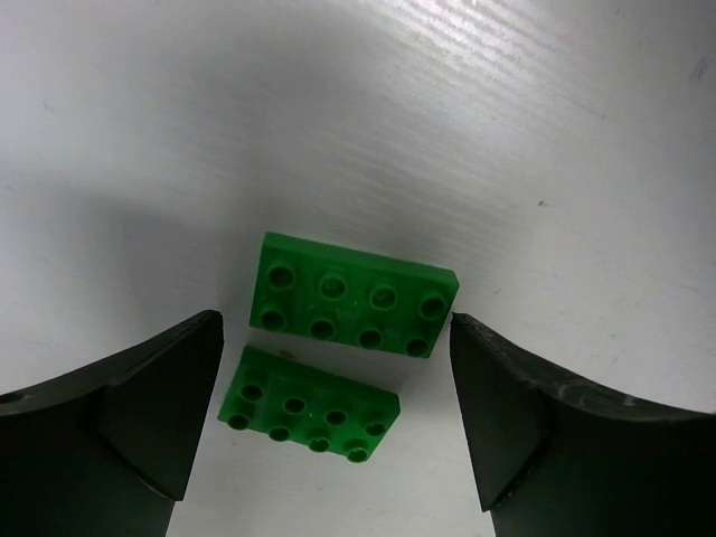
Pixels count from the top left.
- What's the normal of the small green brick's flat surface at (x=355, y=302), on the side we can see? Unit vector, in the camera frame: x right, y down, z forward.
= [0.04, 0.46, -0.89]
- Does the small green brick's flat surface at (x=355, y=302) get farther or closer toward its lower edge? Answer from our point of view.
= Farther
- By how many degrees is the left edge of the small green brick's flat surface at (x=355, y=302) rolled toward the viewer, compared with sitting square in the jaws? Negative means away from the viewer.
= 2
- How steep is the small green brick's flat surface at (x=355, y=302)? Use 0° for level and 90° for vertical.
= 1 deg
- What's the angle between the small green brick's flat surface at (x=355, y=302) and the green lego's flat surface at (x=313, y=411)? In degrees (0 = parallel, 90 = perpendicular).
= 2 deg
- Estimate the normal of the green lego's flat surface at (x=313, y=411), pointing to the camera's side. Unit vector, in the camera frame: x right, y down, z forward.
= [0.07, 0.43, -0.90]
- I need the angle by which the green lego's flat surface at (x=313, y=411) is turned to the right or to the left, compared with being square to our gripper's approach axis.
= To the right by 4 deg
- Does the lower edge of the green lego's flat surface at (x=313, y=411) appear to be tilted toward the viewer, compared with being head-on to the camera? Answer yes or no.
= No
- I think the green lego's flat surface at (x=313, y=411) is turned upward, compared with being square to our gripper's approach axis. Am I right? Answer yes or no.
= Yes
